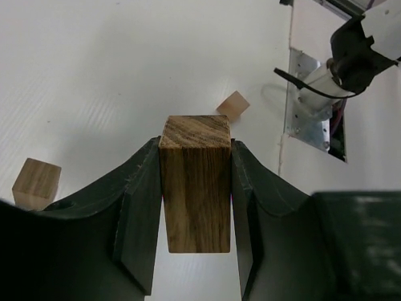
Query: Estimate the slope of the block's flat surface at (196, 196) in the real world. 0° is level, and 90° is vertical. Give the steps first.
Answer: Normal (right, down, forward): [-0.03, 0.50, -0.86]
Up: [0.40, -0.36, -0.84]
Result: 58 degrees
